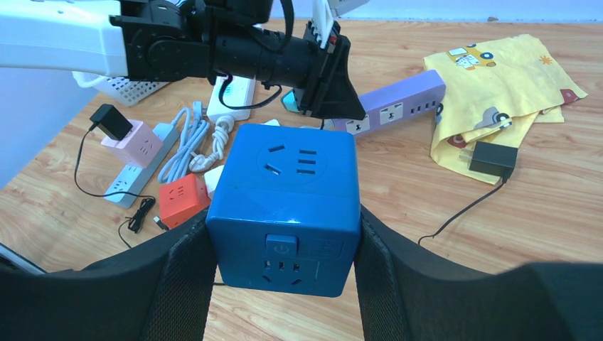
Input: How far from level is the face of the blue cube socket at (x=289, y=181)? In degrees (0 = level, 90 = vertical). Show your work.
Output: Normal (right, down, forward): (0.05, -0.66, -0.75)
Up: (-0.23, -0.55, -0.80)
Result: 17°
